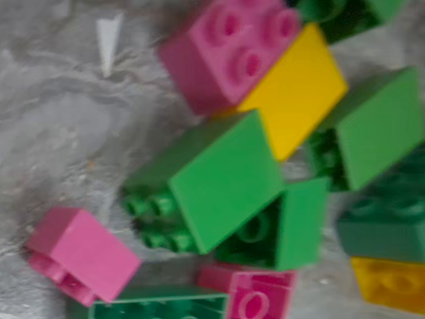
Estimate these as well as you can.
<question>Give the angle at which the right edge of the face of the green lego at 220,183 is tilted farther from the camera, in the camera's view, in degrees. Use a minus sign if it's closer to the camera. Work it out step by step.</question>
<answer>Normal (right, down, forward): x=0.65, y=-0.04, z=-0.76
Result: 42</answer>
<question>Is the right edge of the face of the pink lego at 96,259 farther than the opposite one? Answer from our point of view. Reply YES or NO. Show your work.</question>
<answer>Normal (right, down, forward): x=0.65, y=-0.01, z=-0.76
Result: YES</answer>
